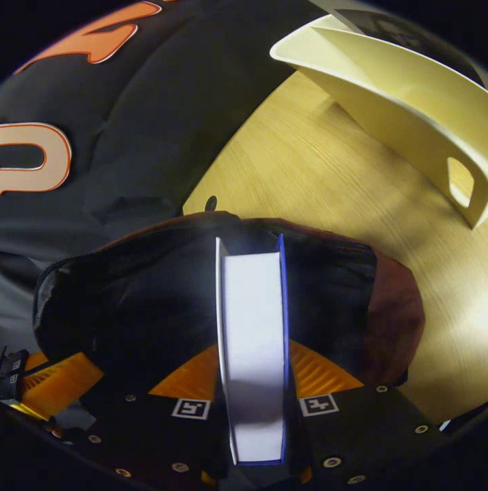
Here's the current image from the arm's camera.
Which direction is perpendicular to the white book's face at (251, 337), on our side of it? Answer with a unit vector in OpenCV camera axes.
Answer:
[-0.09, -0.34, -0.94]
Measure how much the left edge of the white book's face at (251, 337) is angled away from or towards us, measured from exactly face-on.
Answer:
3° away from us.
